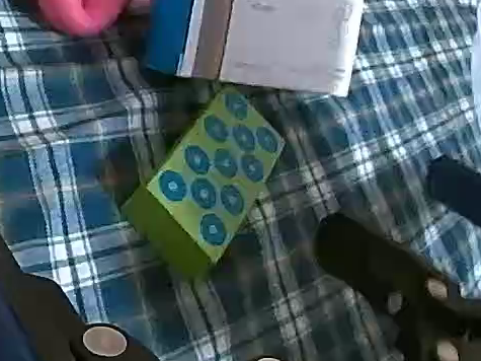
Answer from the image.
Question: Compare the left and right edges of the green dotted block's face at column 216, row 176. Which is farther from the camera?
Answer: The right edge

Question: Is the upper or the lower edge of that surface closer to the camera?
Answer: The lower edge

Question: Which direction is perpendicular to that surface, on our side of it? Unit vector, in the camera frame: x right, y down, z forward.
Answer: x=0.60, y=-0.45, z=-0.66

